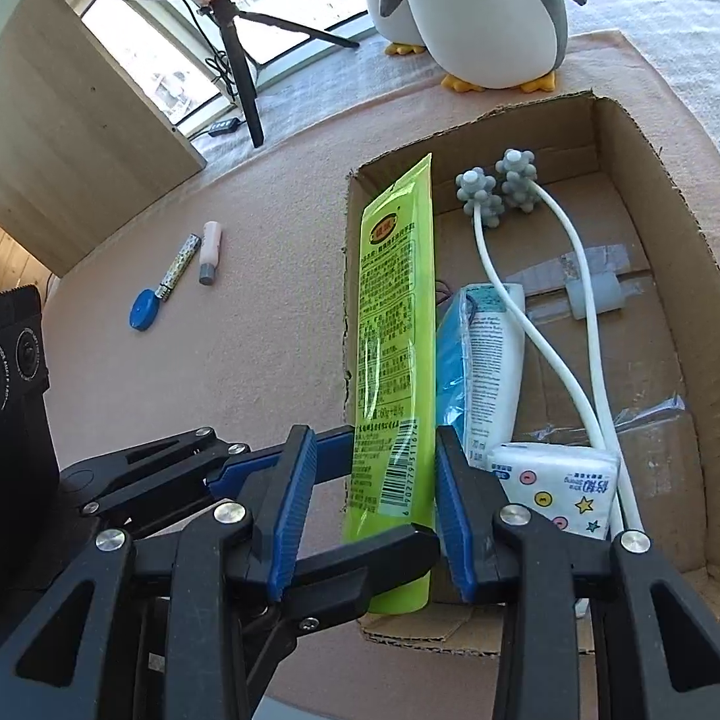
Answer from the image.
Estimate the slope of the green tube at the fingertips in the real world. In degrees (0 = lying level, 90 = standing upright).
5°.
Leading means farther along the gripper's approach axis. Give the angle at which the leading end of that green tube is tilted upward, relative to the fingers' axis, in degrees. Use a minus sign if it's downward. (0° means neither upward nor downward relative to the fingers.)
58
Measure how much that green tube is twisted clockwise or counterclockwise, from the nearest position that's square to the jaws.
2° CW.
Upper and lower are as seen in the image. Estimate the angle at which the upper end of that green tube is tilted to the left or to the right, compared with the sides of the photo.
1° right.
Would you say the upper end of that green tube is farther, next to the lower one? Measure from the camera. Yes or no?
Yes.
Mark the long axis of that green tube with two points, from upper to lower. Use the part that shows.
(x=398, y=154) and (x=390, y=543)
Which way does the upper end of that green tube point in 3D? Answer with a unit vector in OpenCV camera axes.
x=0.04, y=-0.97, z=0.23
